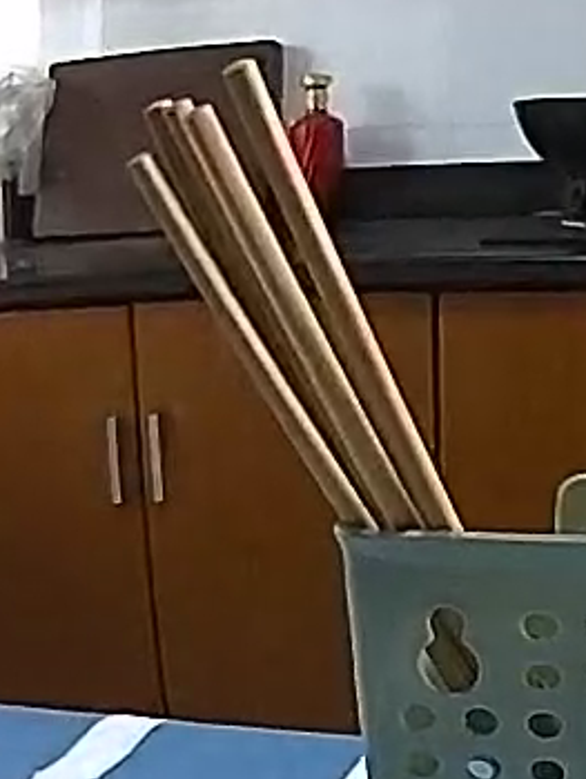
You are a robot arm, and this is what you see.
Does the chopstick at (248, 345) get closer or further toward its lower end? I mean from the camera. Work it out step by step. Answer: Ends: lower (366, 533); upper (136, 155)
Axis, upper to lower (right, down, forward): x=0.51, y=0.81, z=0.28
Result: Further
